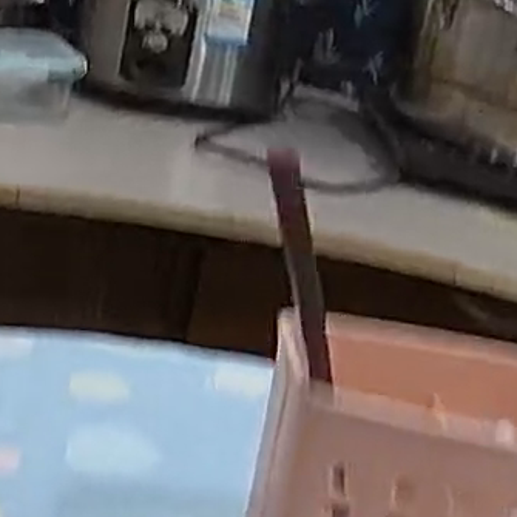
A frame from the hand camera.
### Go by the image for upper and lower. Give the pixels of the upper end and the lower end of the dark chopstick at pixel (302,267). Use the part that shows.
(279,149) and (322,385)

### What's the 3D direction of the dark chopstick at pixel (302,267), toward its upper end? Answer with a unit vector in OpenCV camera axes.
[-0.17, -0.81, -0.57]

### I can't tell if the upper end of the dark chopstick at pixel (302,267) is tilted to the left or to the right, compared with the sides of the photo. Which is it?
left

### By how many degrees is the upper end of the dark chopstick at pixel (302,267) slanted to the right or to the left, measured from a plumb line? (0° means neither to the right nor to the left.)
19° left

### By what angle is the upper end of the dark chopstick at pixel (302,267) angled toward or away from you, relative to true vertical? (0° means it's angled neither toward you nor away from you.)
18° toward

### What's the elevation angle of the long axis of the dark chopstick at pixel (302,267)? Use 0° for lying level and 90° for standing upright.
65°

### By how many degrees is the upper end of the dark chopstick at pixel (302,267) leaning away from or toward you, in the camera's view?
36° toward

